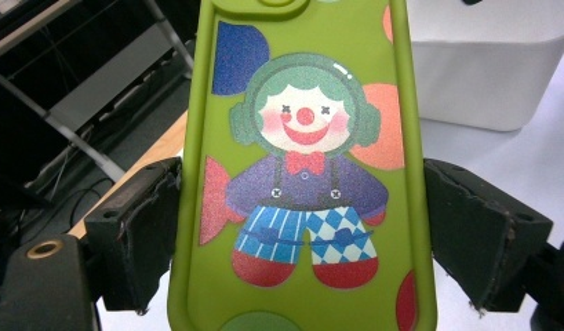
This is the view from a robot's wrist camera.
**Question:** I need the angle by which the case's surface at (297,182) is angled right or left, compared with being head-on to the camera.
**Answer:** right by 4°

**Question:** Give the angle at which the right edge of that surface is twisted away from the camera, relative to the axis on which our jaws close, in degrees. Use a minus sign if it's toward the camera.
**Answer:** -1

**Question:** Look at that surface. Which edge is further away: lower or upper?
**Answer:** the upper edge

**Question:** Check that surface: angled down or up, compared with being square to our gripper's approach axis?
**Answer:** up

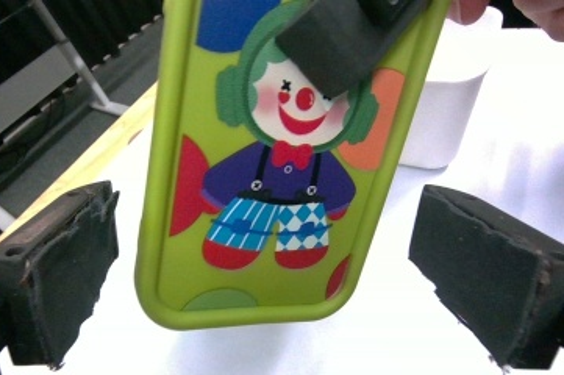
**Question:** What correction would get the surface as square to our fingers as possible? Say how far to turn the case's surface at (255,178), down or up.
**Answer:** turn it up by 3°

